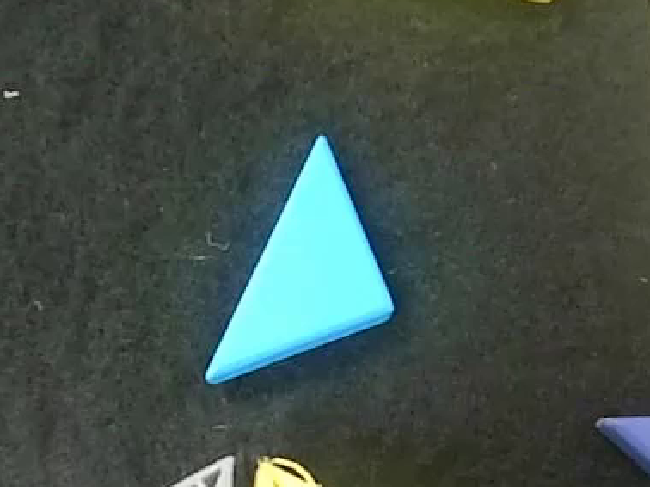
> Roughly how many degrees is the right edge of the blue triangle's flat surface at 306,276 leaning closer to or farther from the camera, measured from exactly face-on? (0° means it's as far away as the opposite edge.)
3° closer
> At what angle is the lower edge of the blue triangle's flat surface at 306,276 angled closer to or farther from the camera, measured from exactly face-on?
13° closer
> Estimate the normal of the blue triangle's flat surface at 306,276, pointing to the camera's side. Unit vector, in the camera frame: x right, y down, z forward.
x=-0.03, y=-0.26, z=-0.96
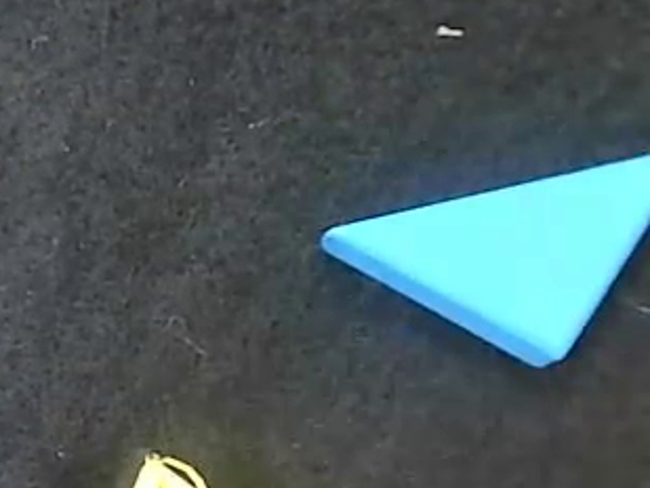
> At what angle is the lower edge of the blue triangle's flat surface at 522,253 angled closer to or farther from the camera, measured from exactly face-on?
17° closer
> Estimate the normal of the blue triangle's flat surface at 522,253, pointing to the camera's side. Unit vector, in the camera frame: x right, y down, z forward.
x=0.06, y=-0.31, z=-0.95
